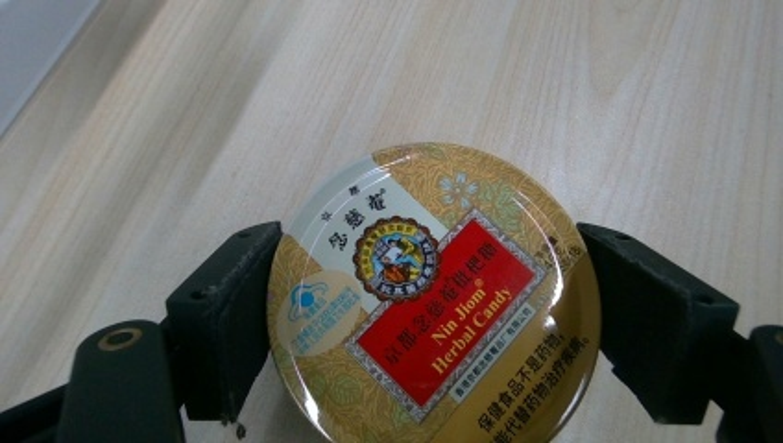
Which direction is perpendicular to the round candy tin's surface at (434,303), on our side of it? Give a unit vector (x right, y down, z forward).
[0.02, -0.25, -0.97]
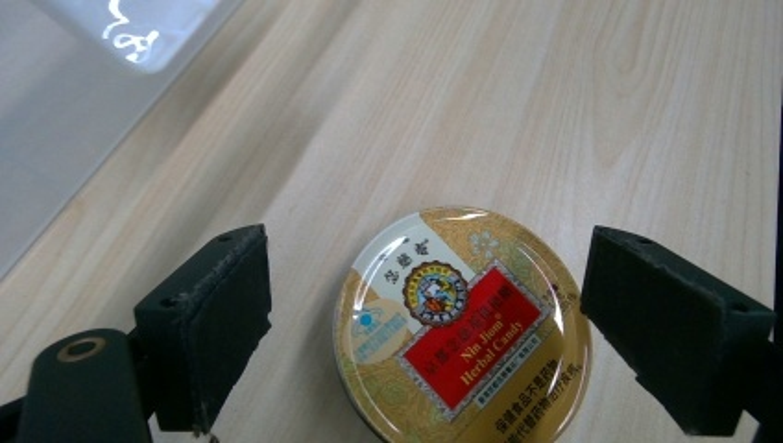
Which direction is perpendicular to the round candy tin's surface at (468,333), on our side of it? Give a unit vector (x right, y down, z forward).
[0.08, -0.37, -0.92]
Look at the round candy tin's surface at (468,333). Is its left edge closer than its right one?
Yes
